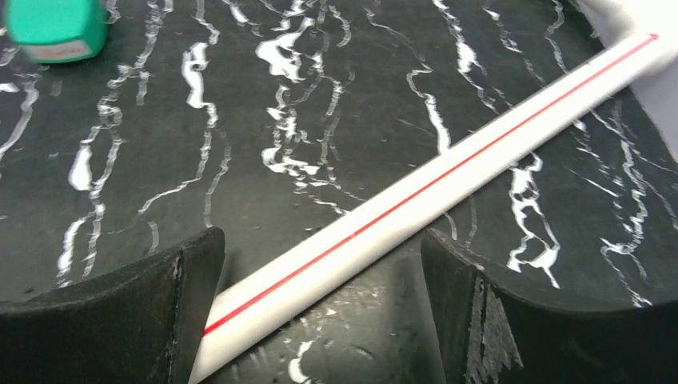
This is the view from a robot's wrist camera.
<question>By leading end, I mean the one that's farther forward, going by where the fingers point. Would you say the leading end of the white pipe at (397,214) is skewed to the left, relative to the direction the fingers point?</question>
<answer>No.</answer>
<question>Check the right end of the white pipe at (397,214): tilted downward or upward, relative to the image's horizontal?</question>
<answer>Upward.</answer>
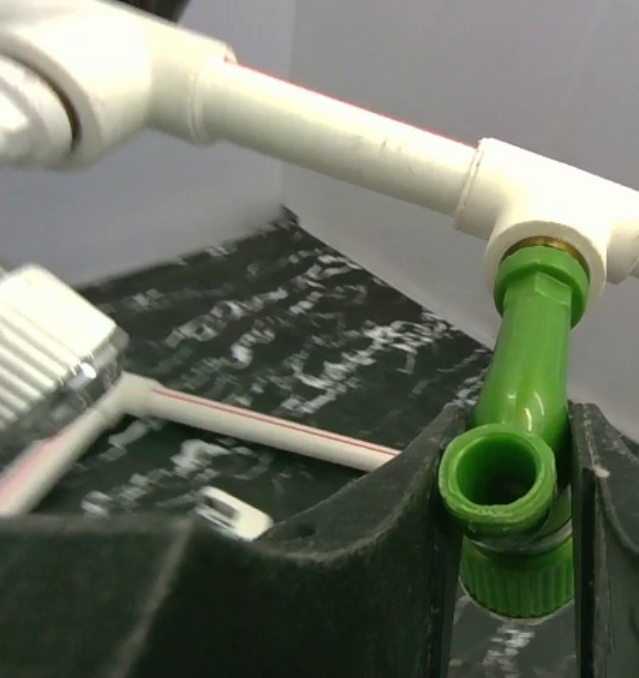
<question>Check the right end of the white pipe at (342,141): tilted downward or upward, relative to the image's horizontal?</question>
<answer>Downward.</answer>
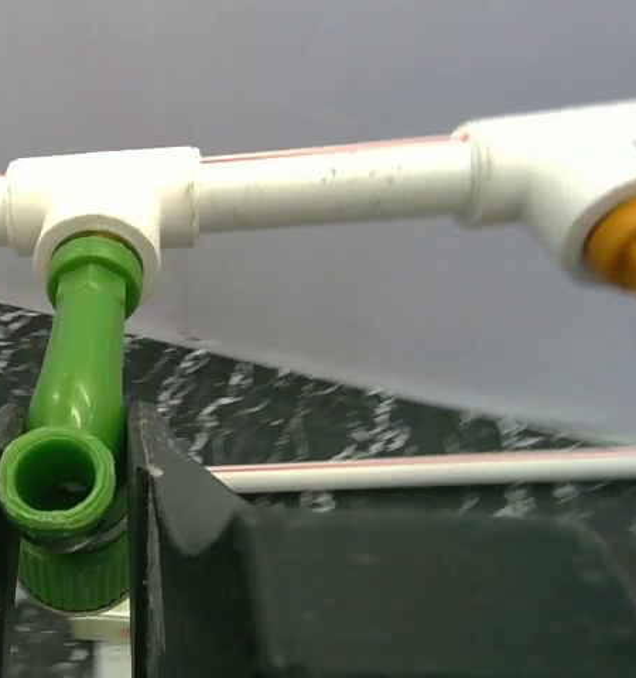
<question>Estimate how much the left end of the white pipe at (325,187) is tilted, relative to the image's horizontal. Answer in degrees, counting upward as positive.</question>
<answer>-5</answer>
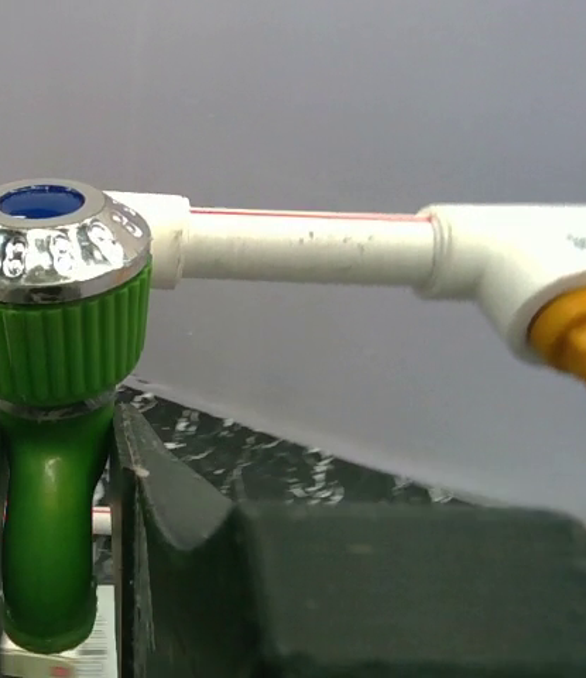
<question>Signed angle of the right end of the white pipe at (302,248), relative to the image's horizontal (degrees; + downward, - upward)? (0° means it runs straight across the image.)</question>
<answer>3</answer>
